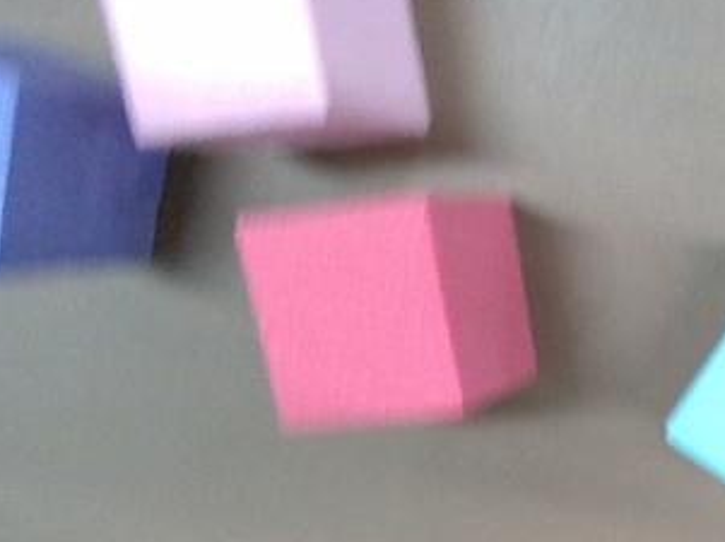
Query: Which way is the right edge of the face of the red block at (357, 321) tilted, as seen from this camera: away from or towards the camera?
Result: towards the camera
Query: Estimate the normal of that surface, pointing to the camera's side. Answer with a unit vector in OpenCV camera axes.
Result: [-0.49, 0.09, -0.87]
